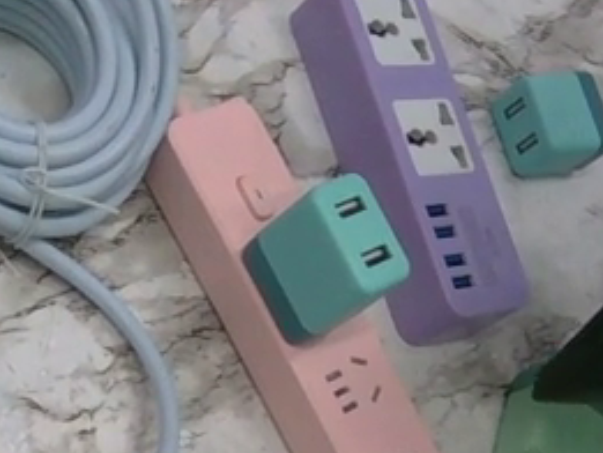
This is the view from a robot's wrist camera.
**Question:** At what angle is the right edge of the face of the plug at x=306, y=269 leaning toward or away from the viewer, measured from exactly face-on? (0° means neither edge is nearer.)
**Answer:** toward by 44 degrees

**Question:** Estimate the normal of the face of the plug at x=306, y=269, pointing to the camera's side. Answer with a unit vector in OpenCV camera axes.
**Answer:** (-0.67, 0.23, -0.70)

